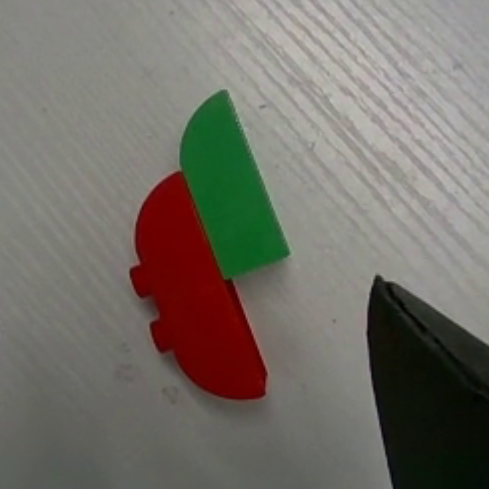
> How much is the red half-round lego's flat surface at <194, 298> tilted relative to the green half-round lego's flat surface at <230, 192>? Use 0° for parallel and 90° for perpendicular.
1 deg
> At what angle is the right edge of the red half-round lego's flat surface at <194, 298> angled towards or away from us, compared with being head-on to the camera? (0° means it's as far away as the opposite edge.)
towards us by 8 deg
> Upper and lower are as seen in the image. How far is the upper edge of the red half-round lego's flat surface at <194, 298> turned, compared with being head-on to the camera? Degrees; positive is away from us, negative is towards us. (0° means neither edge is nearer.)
-5
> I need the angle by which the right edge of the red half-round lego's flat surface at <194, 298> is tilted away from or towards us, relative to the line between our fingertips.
towards us by 6 deg
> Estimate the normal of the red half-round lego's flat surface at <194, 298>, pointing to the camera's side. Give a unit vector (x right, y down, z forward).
(-0.07, 0.01, -1.00)
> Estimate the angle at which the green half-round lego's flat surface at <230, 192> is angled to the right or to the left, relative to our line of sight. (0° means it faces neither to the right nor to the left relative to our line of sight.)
to the left by 4 deg
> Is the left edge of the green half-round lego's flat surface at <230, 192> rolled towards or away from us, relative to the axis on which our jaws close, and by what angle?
away from us by 6 deg
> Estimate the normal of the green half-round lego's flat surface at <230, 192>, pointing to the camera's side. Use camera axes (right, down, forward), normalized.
(-0.06, 0.00, -1.00)
